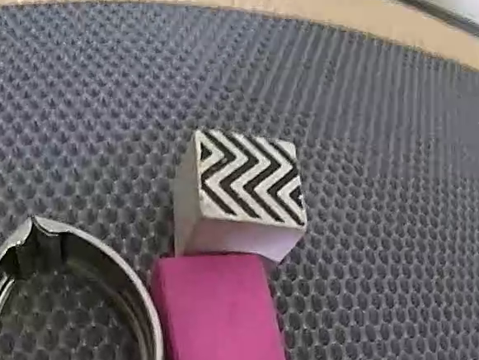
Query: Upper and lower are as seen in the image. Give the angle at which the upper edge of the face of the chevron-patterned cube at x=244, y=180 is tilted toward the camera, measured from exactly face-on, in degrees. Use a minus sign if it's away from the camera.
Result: -44
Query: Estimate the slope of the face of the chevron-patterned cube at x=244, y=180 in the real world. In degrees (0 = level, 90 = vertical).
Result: 9 degrees
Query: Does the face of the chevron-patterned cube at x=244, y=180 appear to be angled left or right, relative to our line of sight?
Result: right
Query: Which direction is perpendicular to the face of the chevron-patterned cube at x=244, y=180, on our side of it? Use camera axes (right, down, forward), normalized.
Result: [0.23, -0.67, -0.70]
